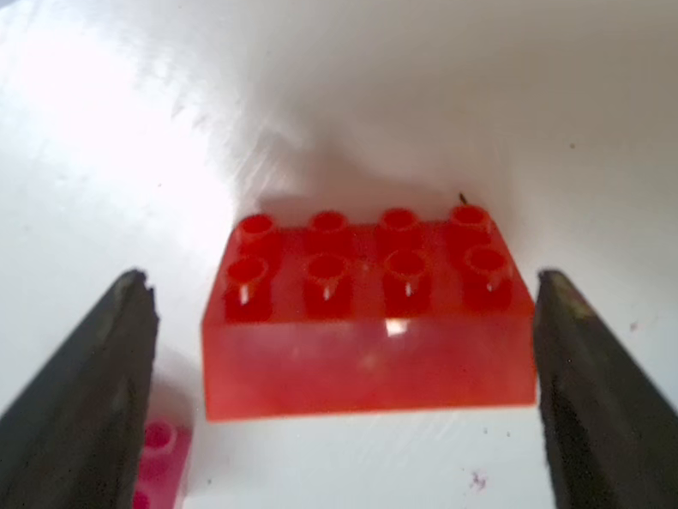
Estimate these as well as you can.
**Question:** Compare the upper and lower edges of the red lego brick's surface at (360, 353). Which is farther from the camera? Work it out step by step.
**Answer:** Normal (right, down, forward): [0.04, 0.52, -0.85]
Result: the lower edge

